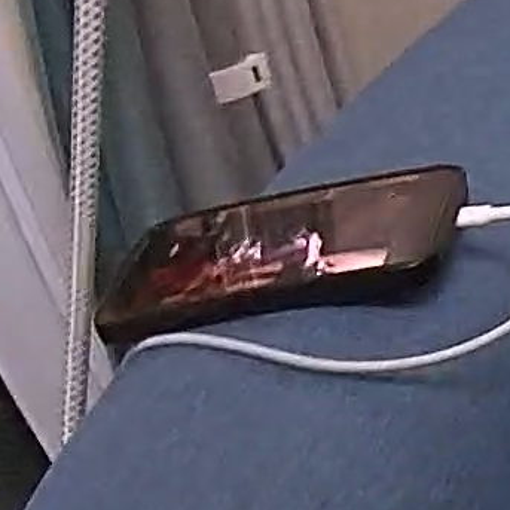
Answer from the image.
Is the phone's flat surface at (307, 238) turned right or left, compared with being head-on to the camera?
left

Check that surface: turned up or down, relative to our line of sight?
up

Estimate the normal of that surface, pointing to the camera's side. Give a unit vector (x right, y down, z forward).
x=-0.33, y=-0.82, z=-0.48

